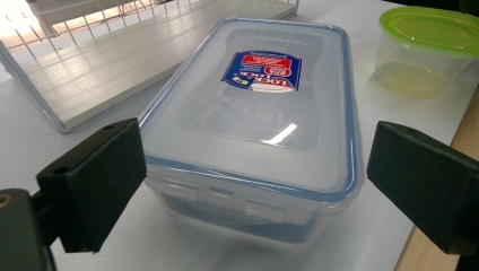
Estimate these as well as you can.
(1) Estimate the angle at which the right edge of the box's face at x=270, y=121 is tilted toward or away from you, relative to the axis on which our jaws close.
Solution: Toward by 3°
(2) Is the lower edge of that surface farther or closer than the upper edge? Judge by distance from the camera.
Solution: Closer
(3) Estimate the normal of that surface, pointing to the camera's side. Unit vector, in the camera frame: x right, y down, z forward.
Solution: [-0.05, -0.69, -0.72]
